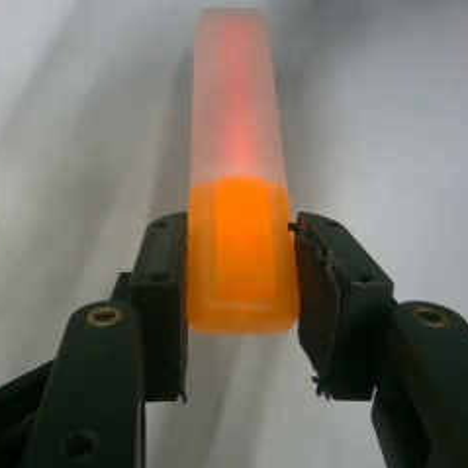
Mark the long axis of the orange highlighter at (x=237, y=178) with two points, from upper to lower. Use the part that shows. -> (x=229, y=8) and (x=245, y=333)
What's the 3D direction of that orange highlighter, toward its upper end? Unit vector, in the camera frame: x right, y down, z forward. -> (-0.03, -0.87, 0.50)
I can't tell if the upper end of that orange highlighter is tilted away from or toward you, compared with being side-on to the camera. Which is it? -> Away
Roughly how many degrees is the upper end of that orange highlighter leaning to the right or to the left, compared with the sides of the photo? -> Left by 3°
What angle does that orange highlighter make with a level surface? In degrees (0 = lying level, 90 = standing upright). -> 9°
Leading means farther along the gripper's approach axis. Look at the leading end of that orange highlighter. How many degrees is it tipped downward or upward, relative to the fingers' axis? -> Up by 43°
